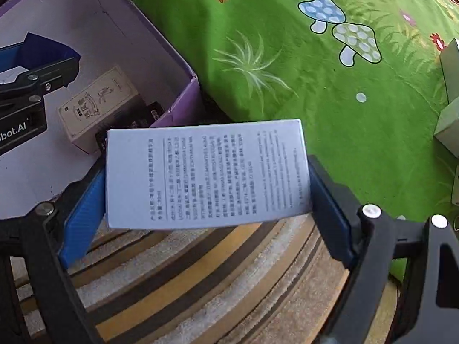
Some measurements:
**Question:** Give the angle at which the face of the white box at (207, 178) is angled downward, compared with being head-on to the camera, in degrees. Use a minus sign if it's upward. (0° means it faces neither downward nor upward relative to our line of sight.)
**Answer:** -8

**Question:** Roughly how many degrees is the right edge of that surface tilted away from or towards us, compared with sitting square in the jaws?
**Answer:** 3° away

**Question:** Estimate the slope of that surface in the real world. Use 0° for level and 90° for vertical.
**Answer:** 5°

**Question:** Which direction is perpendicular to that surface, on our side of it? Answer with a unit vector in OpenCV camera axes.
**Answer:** (0.12, -0.16, -0.98)

